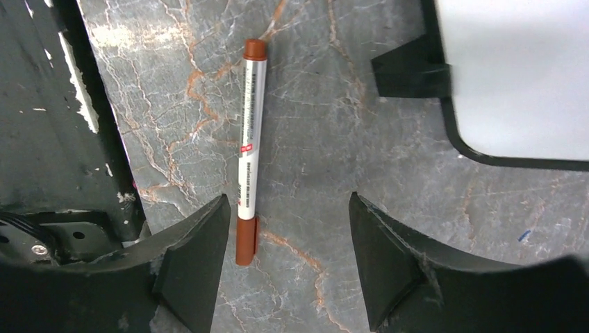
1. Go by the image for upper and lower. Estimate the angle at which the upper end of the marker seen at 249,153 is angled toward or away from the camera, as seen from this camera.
Toward by 36°
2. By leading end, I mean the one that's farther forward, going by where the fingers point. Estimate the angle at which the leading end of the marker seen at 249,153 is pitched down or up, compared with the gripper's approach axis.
Up by 73°
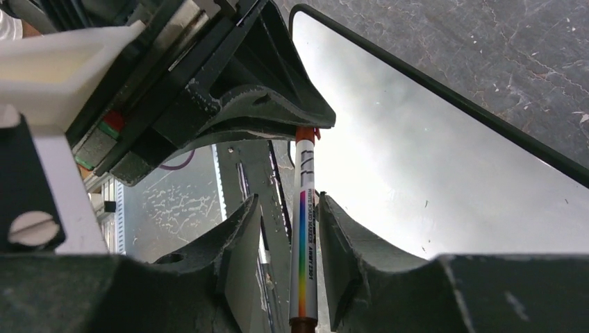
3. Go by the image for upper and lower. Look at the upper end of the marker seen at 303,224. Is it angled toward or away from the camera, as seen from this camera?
Away
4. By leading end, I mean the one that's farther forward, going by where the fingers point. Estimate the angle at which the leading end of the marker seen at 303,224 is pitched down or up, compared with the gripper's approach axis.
Down by 4°
